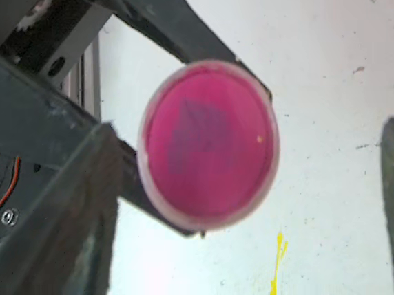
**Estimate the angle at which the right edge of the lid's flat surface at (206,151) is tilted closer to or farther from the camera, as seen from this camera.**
1° closer

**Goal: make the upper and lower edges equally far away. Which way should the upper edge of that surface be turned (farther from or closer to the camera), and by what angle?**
turn it 2° farther from the camera

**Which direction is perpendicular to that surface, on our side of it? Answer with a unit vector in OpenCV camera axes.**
x=-0.04, y=0.03, z=-1.00

